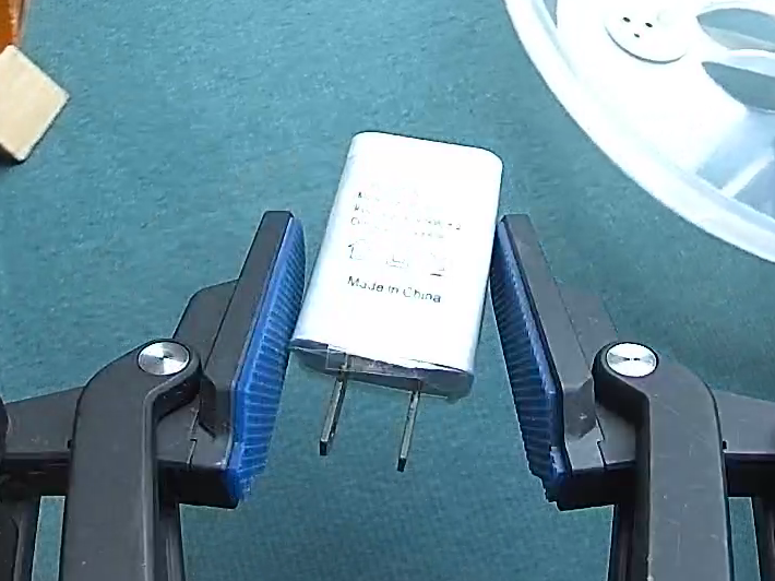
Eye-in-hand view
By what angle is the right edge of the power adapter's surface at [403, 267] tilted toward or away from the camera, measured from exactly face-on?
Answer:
4 deg away from the camera
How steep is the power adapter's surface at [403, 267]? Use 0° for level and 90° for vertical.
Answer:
2 deg
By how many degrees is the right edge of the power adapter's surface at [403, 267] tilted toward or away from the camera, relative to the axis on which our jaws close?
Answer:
2 deg away from the camera
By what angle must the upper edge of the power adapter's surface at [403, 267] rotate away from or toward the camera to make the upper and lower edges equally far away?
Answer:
Turn it 26 deg toward the camera
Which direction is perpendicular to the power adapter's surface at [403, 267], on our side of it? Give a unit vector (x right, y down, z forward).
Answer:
x=0.05, y=-0.40, z=-0.92
